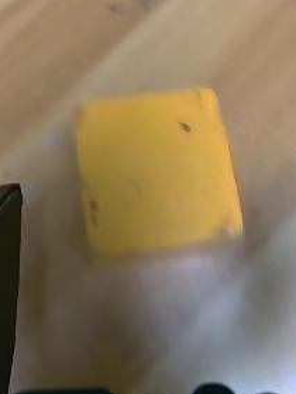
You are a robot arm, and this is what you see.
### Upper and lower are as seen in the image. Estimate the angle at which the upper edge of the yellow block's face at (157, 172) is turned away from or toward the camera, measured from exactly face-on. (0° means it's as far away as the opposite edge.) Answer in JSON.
{"direction": "away", "degrees": 15}

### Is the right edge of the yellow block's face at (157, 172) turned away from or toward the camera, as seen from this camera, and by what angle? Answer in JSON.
{"direction": "toward", "degrees": 3}

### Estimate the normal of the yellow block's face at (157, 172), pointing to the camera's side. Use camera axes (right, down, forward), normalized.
x=-0.06, y=-0.21, z=-0.98

